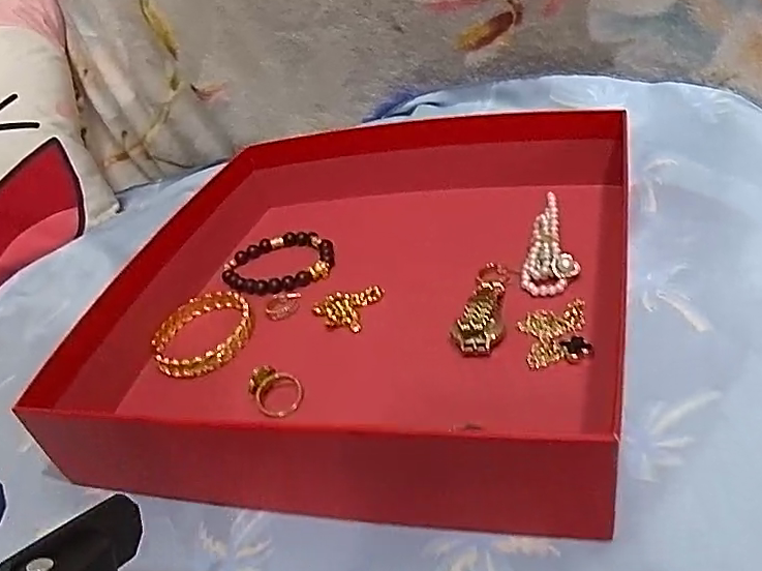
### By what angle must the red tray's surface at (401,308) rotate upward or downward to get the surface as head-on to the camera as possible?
Turn it downward by 53 deg

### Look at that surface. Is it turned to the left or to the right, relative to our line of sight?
To the left

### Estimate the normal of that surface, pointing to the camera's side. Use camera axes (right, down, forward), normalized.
x=-0.24, y=-0.80, z=-0.54

